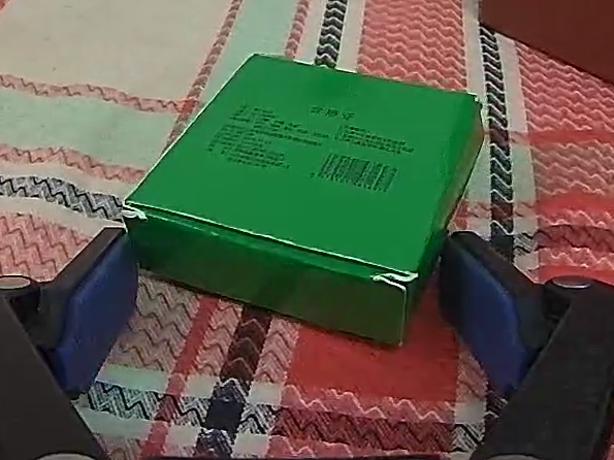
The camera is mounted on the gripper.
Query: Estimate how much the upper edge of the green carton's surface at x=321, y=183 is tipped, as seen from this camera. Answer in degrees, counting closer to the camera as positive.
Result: -45
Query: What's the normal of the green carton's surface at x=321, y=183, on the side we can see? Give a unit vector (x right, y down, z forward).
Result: x=-0.01, y=-0.66, z=-0.75
